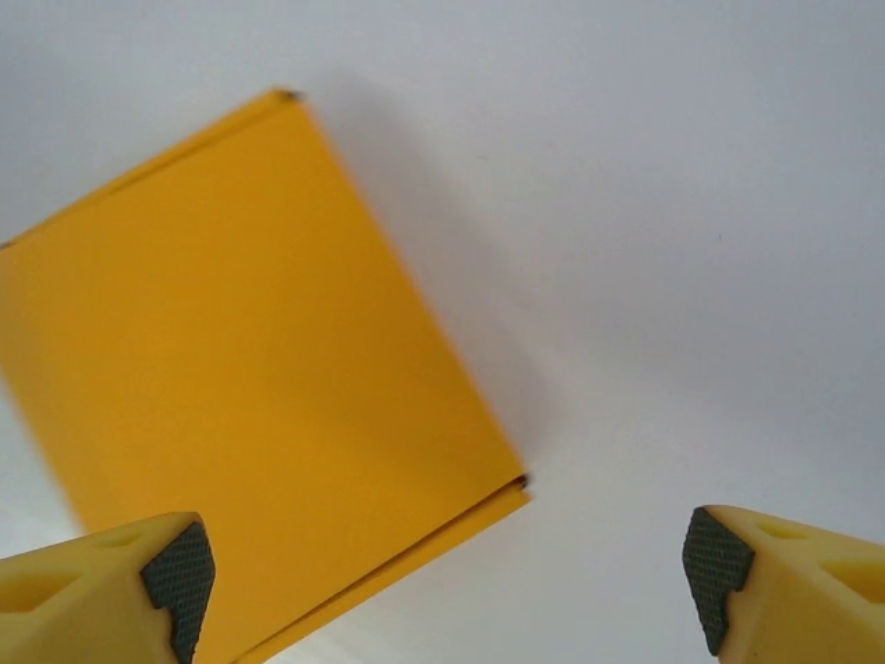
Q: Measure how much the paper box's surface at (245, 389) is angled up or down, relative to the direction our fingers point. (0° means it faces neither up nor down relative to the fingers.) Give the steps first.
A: Normal (right, down, forward): (0.01, -0.10, -0.99)
Fingers: (0.01, -0.44, 0.90)
Result: 32 degrees up
